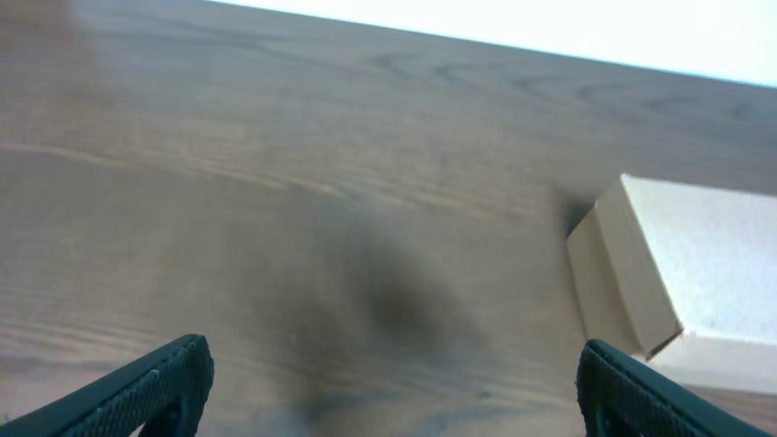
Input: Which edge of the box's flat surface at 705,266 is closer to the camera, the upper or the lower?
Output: Lower.
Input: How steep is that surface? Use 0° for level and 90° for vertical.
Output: 1 degree.
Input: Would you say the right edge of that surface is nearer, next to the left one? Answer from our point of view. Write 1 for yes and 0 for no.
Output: 0
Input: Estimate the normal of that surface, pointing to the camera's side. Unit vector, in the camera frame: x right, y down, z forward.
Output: [0.10, -0.60, -0.79]
